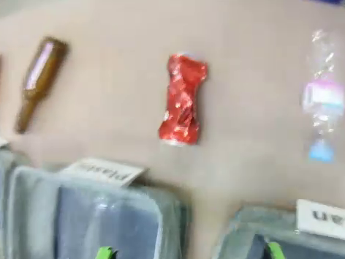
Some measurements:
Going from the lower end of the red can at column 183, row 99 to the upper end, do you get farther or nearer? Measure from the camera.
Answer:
farther
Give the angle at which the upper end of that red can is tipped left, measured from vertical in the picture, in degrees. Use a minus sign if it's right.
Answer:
-6
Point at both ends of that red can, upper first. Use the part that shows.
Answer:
column 188, row 54 and column 178, row 143
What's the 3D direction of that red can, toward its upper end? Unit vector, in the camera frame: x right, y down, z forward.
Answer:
(0.11, -0.98, 0.15)
